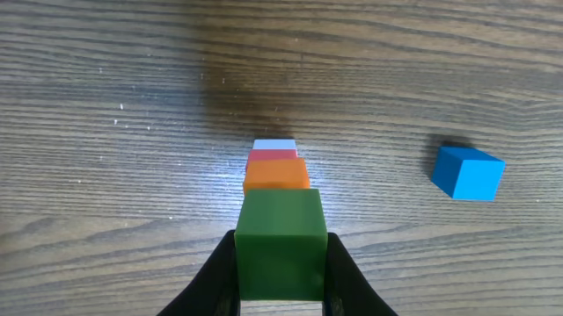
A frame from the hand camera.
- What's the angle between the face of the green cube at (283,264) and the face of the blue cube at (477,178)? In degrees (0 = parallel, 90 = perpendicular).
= 5°
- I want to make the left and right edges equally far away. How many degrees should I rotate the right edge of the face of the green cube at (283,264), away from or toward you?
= 0°
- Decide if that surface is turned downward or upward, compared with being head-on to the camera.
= down
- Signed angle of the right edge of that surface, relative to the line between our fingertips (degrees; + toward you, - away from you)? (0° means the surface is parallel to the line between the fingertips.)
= -1
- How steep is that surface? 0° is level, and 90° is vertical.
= 5°
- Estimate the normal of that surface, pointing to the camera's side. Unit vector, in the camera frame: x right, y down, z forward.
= (0.00, 0.22, -0.98)
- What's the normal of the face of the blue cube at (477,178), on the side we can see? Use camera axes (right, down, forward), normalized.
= (-0.01, 0.30, -0.95)
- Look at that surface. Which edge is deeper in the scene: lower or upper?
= lower
